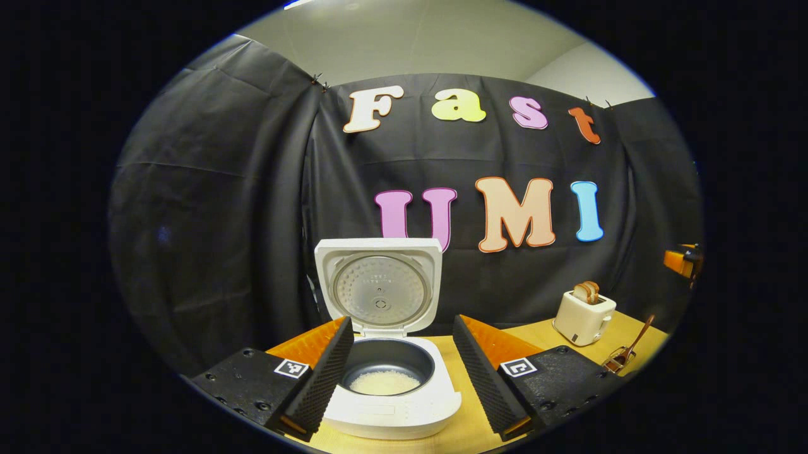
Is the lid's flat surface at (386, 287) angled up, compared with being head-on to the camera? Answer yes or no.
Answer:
No
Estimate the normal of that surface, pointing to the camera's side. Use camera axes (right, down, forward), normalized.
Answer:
[0.01, 0.18, -0.98]
